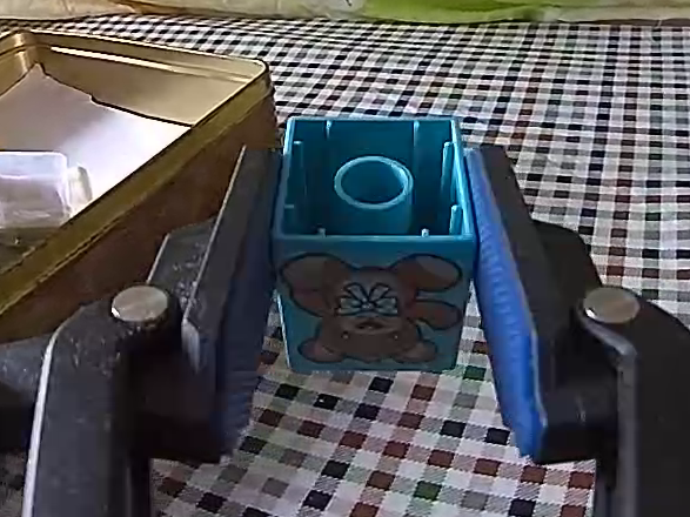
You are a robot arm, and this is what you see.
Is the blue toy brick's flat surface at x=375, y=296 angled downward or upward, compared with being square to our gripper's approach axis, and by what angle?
10 degrees down
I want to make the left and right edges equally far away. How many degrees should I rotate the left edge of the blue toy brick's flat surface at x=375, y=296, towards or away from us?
turn it 3 degrees towards us
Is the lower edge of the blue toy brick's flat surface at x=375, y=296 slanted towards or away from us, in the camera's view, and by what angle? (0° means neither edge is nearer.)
50 degrees away
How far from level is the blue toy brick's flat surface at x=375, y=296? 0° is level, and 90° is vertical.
83 degrees
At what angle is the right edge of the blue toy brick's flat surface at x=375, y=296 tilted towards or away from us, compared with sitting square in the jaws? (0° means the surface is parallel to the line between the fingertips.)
2 degrees towards
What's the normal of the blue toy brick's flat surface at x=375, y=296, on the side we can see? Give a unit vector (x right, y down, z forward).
(-0.07, 0.73, -0.68)
